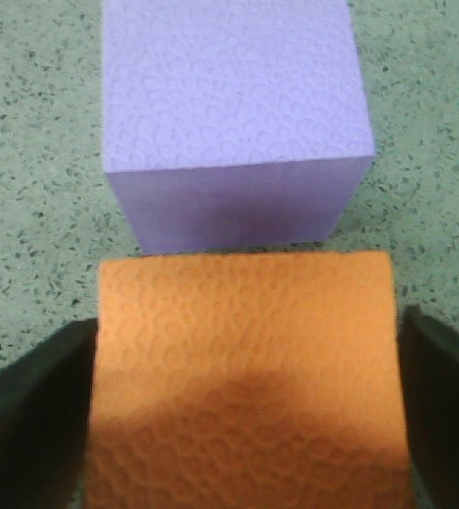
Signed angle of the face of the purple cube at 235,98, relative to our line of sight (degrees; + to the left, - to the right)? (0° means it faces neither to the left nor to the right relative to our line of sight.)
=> -1
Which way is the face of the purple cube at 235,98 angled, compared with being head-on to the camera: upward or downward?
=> up
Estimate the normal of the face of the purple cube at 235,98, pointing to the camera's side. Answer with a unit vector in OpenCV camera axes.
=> [0.00, -0.31, -0.95]
